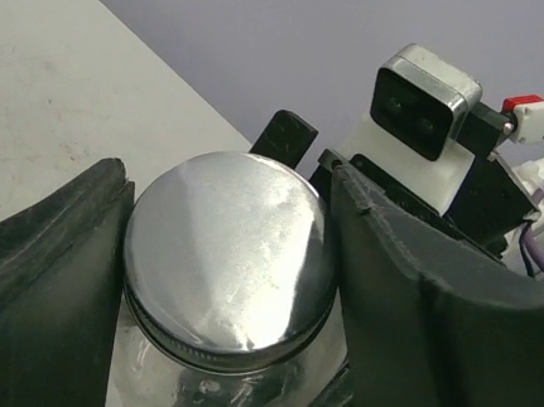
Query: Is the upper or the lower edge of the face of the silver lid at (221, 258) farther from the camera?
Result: Upper
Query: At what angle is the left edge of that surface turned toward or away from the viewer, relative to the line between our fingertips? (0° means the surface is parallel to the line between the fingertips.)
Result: 4° toward
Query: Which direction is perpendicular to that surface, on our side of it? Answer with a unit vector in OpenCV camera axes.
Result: [0.10, -0.48, -0.87]
